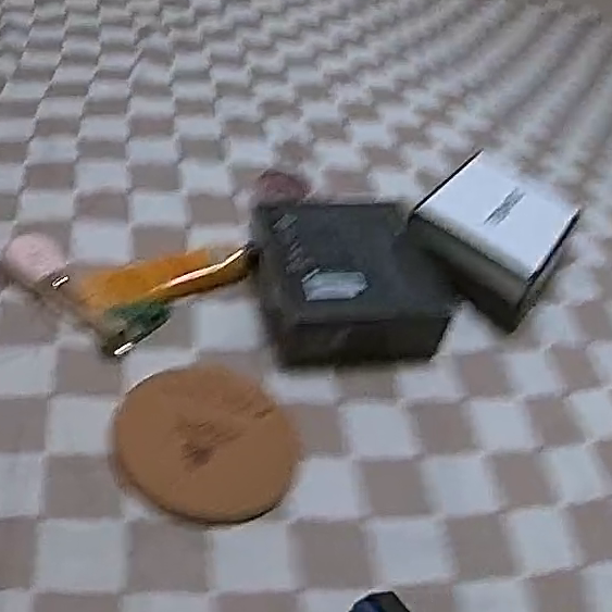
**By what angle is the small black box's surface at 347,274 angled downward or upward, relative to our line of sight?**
46 degrees up

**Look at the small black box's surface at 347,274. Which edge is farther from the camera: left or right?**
Right

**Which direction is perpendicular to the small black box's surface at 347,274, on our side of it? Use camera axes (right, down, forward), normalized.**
[0.15, -0.68, -0.72]

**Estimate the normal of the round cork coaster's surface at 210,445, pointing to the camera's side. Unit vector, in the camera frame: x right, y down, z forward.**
[0.21, -0.75, -0.63]

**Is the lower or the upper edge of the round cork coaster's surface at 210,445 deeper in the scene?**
Upper

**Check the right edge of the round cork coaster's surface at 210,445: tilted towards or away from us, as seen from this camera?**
Away

